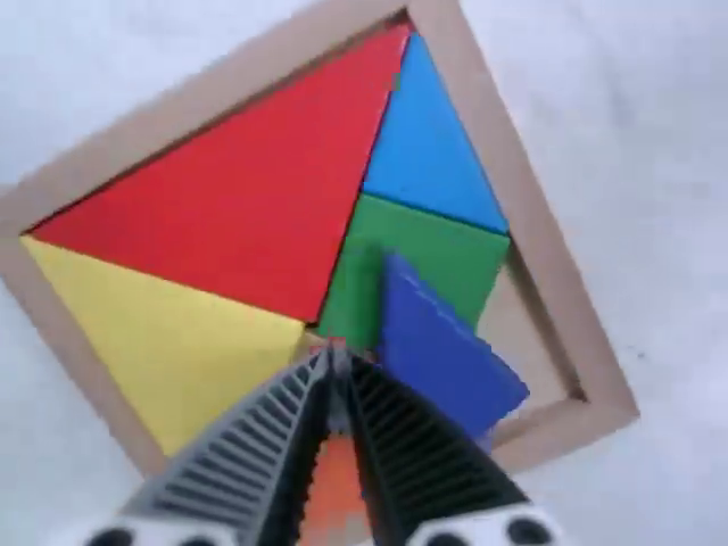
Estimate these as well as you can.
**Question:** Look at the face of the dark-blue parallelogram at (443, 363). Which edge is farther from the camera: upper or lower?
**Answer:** Lower.

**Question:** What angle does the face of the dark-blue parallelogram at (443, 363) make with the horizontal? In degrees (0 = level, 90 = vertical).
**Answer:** 5 degrees.

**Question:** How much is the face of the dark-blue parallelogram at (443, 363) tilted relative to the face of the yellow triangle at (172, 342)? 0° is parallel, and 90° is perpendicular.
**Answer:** 3 degrees.

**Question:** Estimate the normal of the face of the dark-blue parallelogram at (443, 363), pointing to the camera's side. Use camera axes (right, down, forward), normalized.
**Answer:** [-0.09, 0.30, -0.95]

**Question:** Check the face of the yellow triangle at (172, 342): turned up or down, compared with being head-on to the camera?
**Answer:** Down.

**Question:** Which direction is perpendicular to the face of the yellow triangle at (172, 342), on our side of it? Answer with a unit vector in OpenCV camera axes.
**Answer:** [-0.05, 0.26, -0.96]

